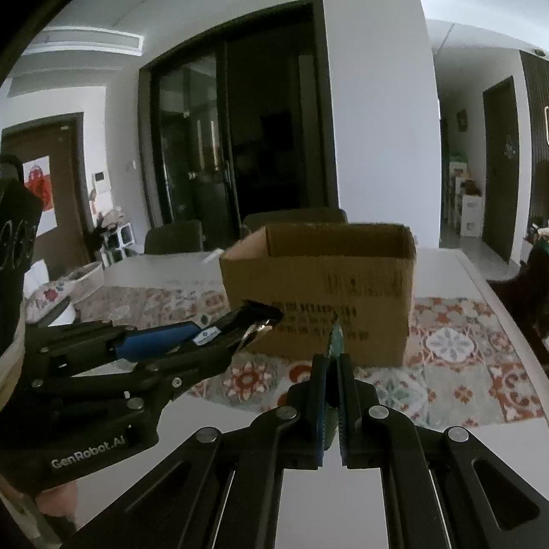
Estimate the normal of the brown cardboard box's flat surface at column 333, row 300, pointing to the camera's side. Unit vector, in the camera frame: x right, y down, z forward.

(-0.40, 0.43, -0.81)

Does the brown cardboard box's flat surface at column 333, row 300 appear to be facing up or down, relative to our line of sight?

Down

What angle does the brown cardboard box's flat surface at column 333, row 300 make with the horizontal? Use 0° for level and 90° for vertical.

89°

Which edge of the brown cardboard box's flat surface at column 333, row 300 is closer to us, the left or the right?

Right

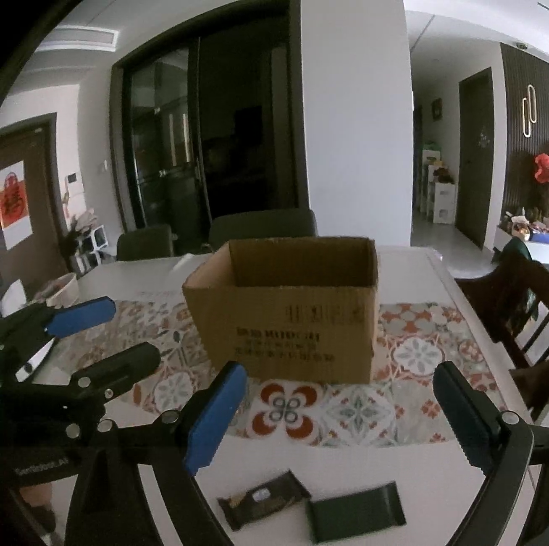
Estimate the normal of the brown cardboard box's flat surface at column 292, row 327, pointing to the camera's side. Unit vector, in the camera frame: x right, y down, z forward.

(-0.30, 0.47, -0.83)

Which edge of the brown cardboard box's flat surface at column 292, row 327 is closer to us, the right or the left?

Right

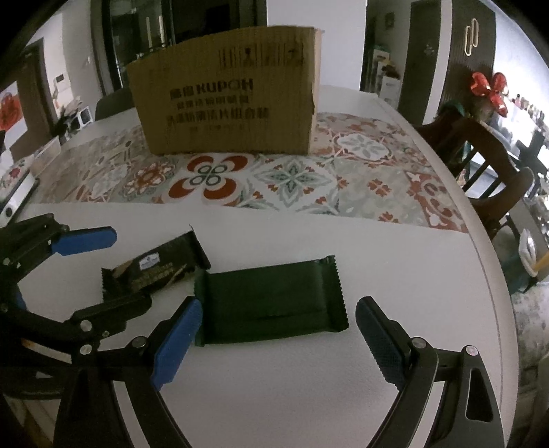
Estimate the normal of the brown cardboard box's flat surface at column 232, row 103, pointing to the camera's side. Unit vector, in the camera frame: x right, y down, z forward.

(-0.19, 0.75, -0.63)

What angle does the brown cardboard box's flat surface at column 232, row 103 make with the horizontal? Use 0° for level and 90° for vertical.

88°

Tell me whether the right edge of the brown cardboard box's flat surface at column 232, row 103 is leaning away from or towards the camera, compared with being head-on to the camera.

Towards

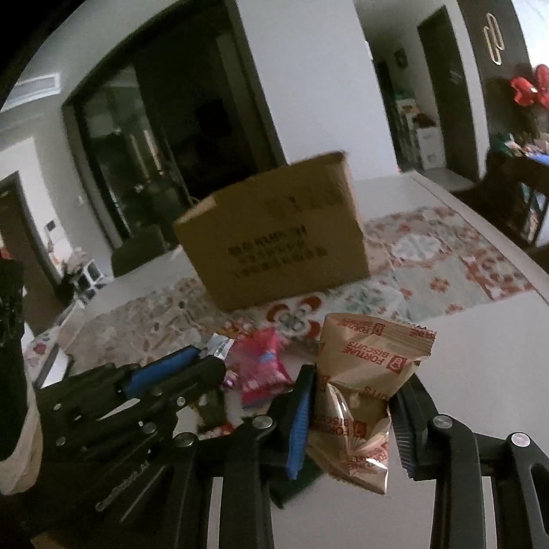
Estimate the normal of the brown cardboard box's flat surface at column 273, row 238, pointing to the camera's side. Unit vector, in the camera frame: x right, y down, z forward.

(-0.18, 0.56, -0.81)

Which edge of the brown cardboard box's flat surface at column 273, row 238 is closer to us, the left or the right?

Right

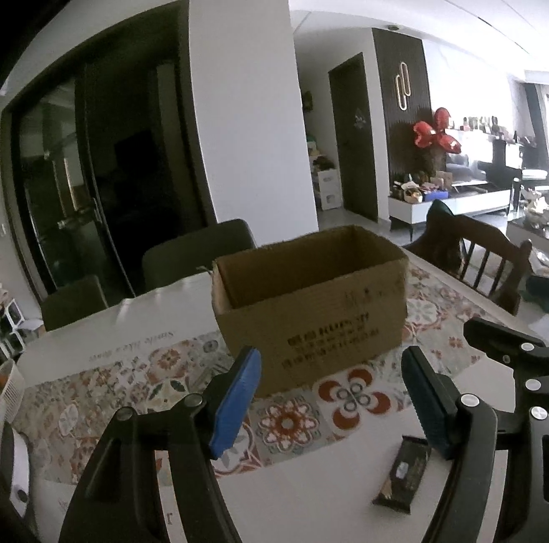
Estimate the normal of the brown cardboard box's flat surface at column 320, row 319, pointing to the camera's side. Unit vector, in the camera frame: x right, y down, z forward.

(0.18, 0.43, -0.89)

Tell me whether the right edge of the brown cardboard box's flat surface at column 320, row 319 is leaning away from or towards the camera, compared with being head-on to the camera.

Away

